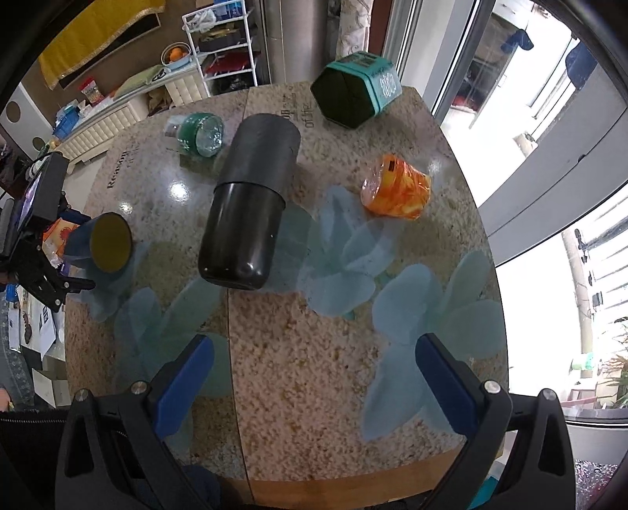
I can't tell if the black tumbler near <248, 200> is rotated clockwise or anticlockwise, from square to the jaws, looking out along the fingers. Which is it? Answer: clockwise
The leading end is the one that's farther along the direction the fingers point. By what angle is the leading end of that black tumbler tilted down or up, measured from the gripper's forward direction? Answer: up by 66°
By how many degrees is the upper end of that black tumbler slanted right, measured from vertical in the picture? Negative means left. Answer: 14
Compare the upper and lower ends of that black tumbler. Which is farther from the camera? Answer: upper
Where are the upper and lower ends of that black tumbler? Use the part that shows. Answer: <273, 114> and <231, 288>
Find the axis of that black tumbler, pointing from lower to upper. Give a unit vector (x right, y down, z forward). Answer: [0.14, -0.97, 0.21]
